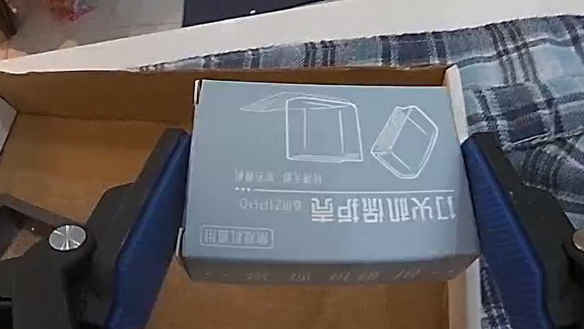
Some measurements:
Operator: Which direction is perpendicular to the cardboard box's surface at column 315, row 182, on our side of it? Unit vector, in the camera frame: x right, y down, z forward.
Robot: x=0.09, y=-0.43, z=-0.90
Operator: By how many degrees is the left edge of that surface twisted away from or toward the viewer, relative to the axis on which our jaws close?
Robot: 8 degrees toward the viewer
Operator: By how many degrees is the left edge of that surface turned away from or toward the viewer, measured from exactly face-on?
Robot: 8 degrees toward the viewer
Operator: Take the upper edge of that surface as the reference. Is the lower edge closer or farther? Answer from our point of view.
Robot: closer
